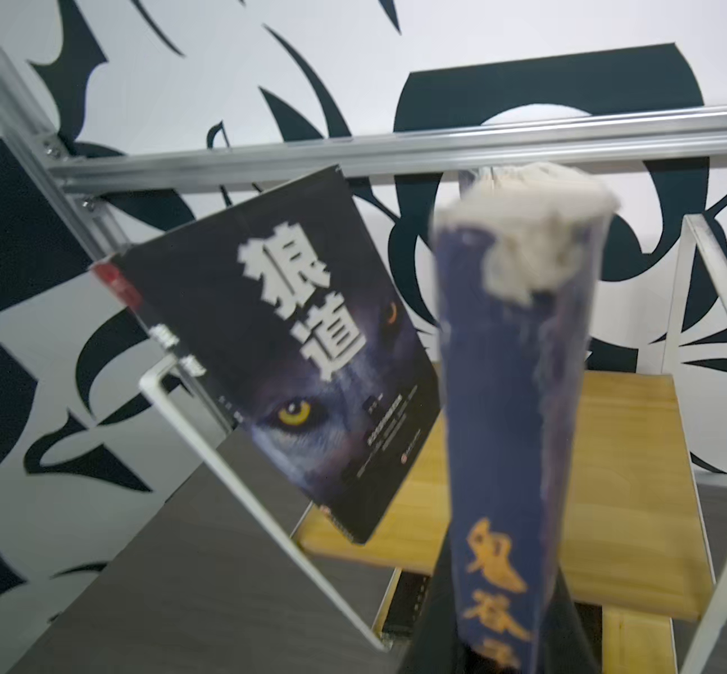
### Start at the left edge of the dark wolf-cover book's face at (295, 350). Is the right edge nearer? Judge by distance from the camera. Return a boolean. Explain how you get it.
Normal (right, down, forward): (0.68, -0.10, -0.73)
Result: False

